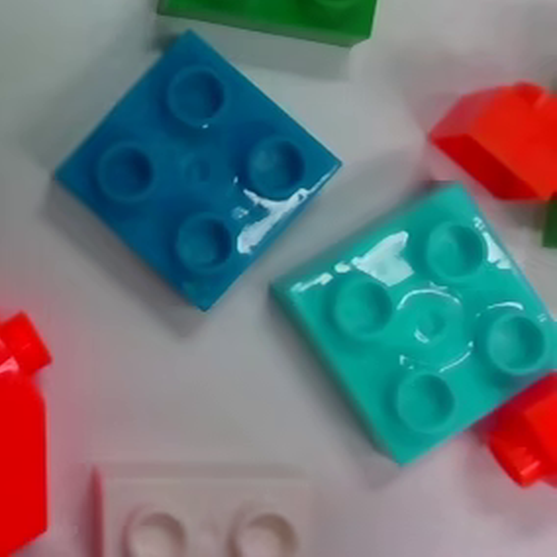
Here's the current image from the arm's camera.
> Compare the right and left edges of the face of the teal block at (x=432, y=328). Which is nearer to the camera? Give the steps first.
Normal (right, down, forward): [0.21, 0.04, -0.98]
Result: left
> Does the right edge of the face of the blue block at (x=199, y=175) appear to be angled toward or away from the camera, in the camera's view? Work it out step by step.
Normal (right, down, forward): [0.20, 0.08, -0.98]
Result: away
